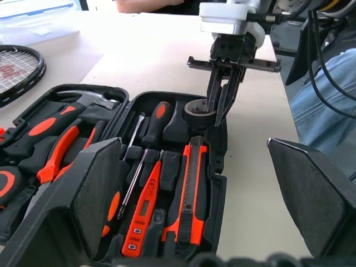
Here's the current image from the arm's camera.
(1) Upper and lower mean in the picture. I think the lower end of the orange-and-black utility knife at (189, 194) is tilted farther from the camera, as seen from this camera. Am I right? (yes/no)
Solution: No.
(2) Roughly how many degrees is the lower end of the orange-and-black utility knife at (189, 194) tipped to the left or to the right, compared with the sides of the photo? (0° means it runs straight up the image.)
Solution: 8° left.
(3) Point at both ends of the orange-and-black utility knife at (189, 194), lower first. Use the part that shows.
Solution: (180, 260) and (197, 136)
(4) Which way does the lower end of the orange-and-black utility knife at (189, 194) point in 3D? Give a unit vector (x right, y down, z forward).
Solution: (-0.16, 0.71, -0.69)
